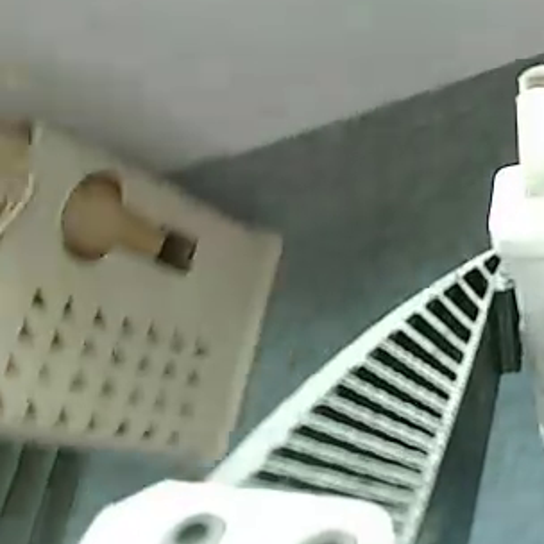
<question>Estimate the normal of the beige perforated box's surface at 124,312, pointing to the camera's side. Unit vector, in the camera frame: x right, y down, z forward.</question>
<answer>[0.64, -0.01, -0.77]</answer>
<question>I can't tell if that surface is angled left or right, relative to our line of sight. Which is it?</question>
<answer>Right</answer>
